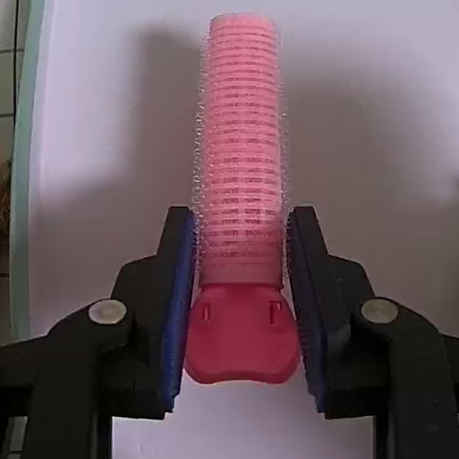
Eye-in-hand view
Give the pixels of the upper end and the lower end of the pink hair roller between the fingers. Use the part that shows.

[239, 14] and [240, 385]

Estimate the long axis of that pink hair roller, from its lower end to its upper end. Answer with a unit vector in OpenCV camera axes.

[0.01, -0.95, 0.32]

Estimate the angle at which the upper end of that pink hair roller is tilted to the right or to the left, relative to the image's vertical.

0 degrees

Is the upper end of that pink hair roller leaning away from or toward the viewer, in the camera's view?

Away

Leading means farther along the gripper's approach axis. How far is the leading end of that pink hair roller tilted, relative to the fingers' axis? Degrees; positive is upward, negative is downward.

40

